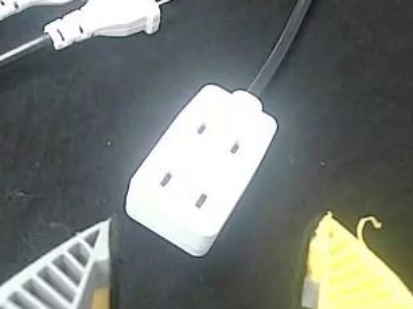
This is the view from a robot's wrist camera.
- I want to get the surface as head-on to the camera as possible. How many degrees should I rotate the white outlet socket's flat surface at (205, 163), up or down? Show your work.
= Normal (right, down, forward): x=0.17, y=-0.46, z=-0.87
Result: turn it down by 27 deg
